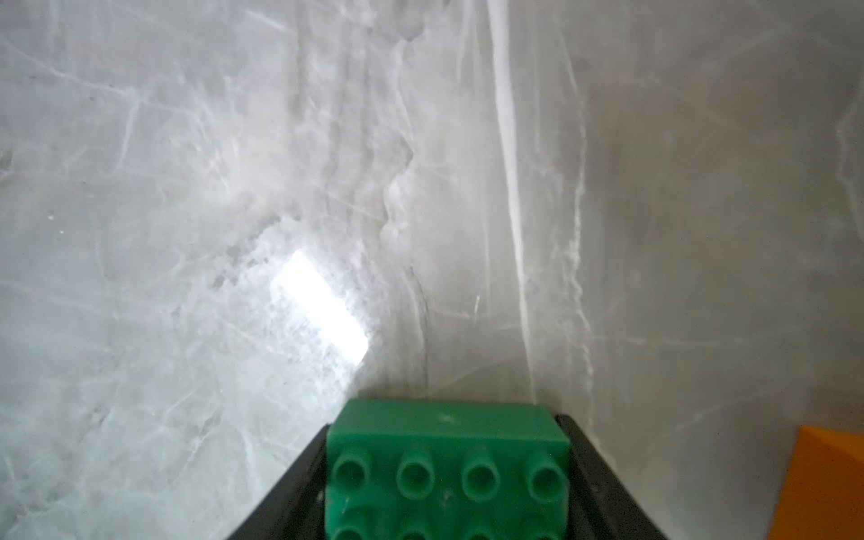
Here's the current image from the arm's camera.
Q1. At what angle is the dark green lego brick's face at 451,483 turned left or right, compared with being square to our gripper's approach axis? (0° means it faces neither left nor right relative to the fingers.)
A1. 1 degree left

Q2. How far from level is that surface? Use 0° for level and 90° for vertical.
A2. 11 degrees

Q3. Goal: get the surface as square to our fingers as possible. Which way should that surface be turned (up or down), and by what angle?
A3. Turn it 29 degrees down

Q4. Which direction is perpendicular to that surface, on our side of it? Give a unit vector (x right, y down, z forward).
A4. x=-0.01, y=-0.05, z=-1.00

